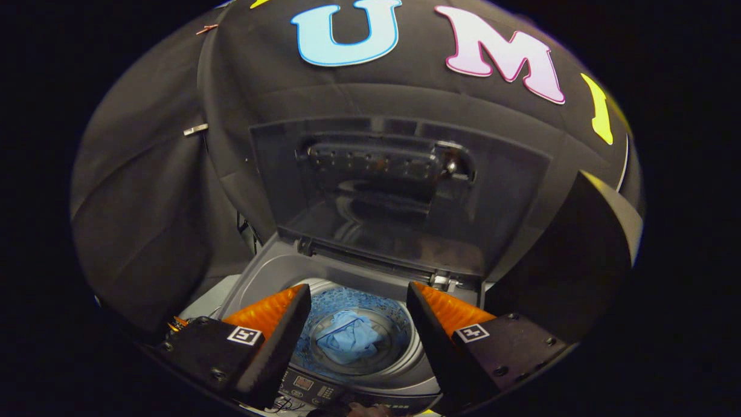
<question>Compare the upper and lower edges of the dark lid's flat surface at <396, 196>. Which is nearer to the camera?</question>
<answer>upper</answer>
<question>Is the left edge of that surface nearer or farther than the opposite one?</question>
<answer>farther</answer>
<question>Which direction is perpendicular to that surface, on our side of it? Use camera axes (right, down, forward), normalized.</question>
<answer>x=-0.34, y=0.51, z=-0.79</answer>
